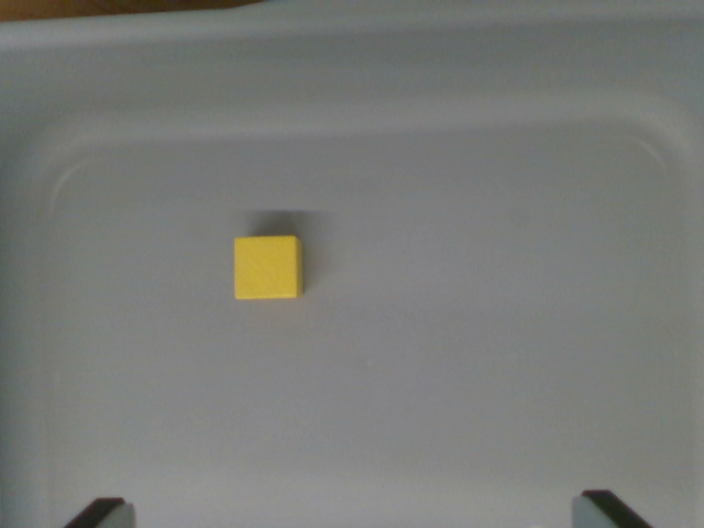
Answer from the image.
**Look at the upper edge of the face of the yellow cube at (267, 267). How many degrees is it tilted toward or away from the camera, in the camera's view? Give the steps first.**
Normal (right, down, forward): [-0.01, -0.02, -1.00]
Result: 1 deg away.

